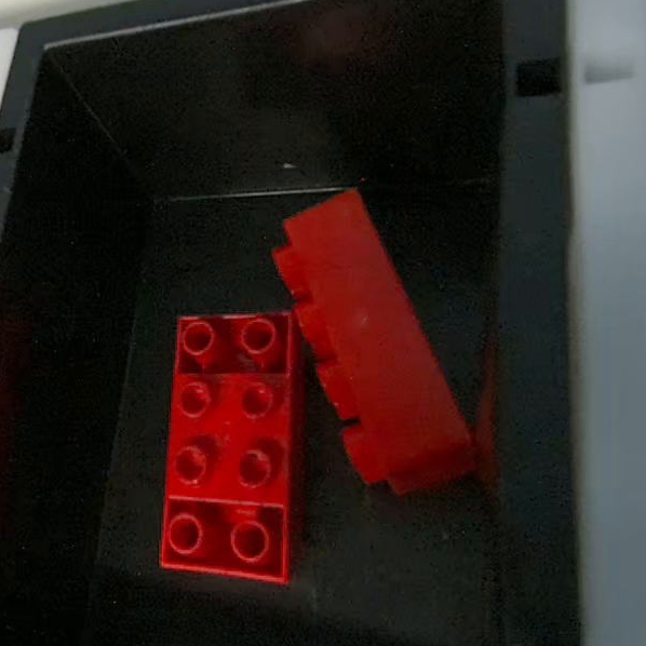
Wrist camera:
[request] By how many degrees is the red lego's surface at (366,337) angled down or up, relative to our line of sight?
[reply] up by 19°
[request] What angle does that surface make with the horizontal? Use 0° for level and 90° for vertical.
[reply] 10°
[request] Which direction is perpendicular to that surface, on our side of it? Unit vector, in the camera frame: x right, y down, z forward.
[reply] x=0.01, y=-0.34, z=-0.94
